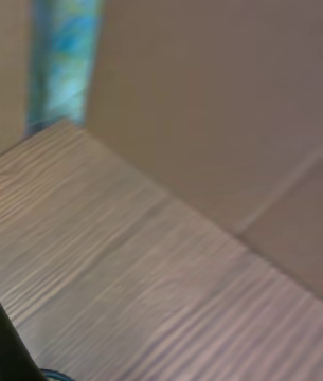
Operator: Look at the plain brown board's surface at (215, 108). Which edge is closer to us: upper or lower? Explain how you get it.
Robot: Normal (right, down, forward): x=-0.57, y=0.53, z=-0.63
Result: upper
